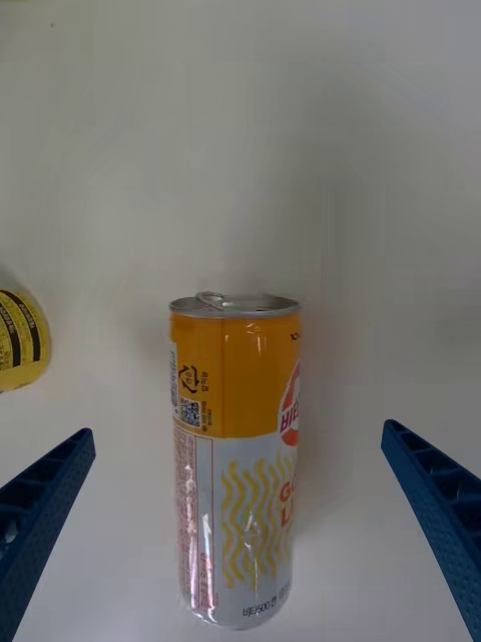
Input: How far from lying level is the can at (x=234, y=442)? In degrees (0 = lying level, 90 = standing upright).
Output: 1 degree
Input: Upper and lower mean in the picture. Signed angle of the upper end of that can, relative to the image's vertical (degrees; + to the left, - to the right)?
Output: -2
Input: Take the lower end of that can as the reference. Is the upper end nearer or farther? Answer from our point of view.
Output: nearer
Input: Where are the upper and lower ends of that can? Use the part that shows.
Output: (x=238, y=293) and (x=228, y=628)
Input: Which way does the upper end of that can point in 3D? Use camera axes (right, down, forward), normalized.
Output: x=0.03, y=-0.98, z=-0.18
